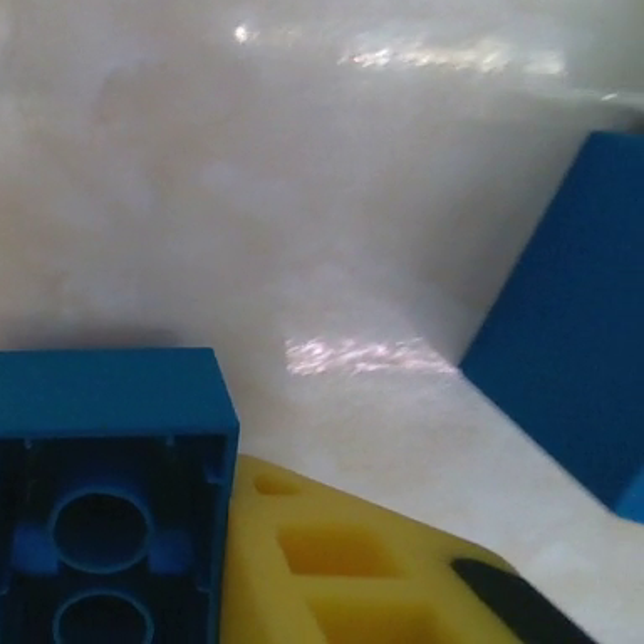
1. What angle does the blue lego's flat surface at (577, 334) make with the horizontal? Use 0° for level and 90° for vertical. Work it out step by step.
Normal (right, down, forward): [-0.86, -0.27, -0.43]
Up: [0.30, 0.39, -0.87]
Result: 90°.
